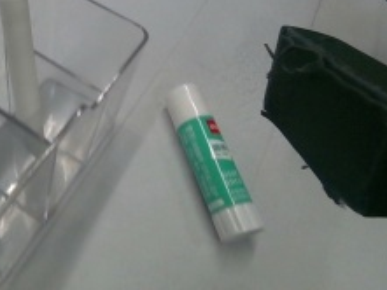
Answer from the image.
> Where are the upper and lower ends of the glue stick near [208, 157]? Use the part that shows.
[177, 86] and [244, 236]
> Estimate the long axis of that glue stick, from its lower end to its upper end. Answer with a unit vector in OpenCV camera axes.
(-0.35, -0.87, 0.34)
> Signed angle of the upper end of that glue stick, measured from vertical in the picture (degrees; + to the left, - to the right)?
24
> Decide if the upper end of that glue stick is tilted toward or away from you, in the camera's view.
away from me
